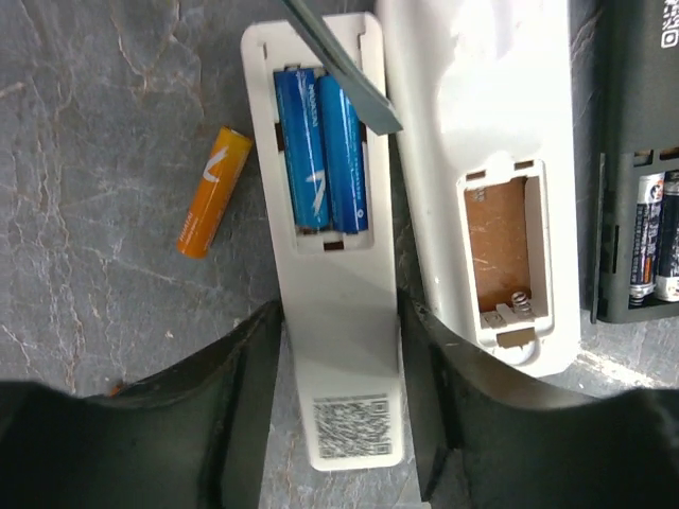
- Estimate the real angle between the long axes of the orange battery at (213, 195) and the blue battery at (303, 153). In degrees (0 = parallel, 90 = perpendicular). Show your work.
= Ends: upper (238, 133); lower (189, 256)
Axis, lower to upper (right, down, forward): (0.45, -0.84, -0.32)
Other ends: upper (294, 69); lower (311, 229)
Other axis, lower to upper: (-0.08, -0.92, -0.38)
Result: 31 degrees.
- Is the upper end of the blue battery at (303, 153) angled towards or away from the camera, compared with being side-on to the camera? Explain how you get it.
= Ends: upper (294, 69); lower (311, 229)
Axis, lower to upper (right, down, forward): (-0.08, -0.92, -0.38)
Result: Towards.
